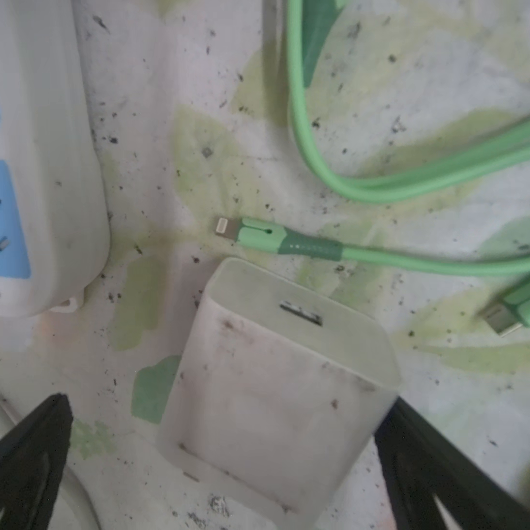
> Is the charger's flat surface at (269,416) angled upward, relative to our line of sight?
No
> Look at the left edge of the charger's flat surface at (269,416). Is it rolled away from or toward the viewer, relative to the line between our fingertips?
Away
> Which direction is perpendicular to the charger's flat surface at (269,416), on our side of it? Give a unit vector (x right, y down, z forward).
x=-0.14, y=0.35, z=-0.93
